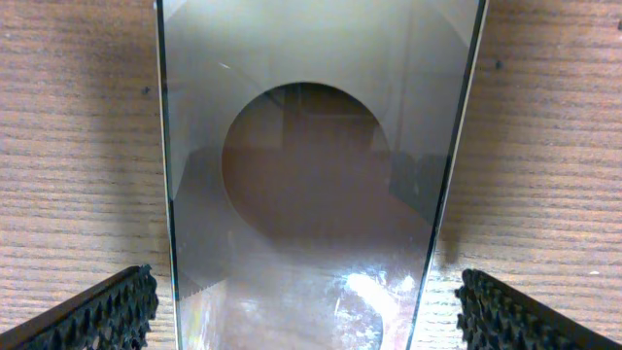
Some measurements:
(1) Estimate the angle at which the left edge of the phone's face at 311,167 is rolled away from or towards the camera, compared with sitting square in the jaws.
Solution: 0°
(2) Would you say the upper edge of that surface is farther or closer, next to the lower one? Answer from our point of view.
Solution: Closer
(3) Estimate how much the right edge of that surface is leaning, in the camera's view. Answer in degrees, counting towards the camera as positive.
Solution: 0
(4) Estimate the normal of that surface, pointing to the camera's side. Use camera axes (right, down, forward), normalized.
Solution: x=0.00, y=0.30, z=-0.95
